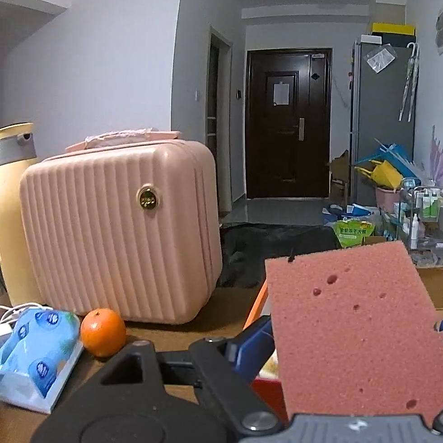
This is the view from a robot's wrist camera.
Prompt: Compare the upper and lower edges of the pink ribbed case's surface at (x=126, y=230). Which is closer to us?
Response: upper

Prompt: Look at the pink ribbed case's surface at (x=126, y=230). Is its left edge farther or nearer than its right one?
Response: farther

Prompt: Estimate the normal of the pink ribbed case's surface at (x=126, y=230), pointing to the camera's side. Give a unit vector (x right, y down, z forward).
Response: [-0.25, 0.26, -0.93]

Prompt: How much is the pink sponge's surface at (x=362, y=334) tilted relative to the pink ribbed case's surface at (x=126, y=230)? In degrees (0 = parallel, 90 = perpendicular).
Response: 65°

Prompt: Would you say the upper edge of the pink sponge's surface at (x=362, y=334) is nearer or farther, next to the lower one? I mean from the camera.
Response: farther

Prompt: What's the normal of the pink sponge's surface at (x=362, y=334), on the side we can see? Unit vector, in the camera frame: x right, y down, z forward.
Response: [-0.21, -0.76, -0.61]

